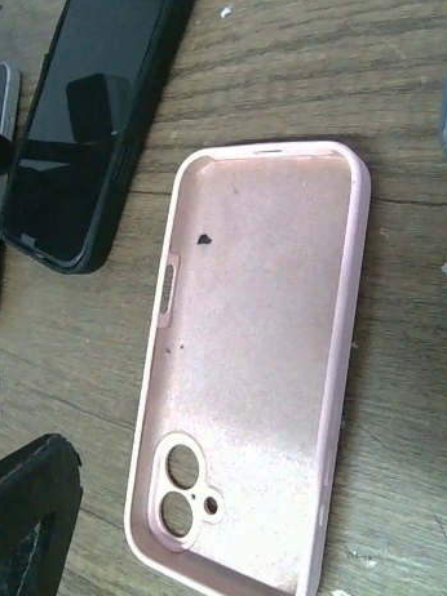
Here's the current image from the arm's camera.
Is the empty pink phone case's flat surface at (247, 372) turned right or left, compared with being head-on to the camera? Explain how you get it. Normal (right, down, forward): x=-0.59, y=-0.10, z=-0.80
Result: left
